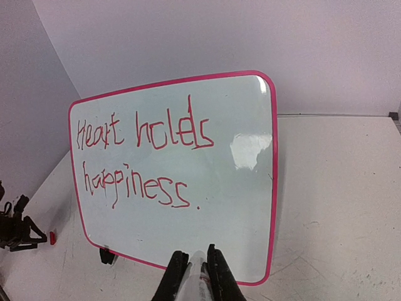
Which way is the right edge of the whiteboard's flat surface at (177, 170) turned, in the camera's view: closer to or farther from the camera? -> closer
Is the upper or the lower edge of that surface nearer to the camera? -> upper
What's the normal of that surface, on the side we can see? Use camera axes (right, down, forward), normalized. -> (-0.36, 0.12, -0.93)
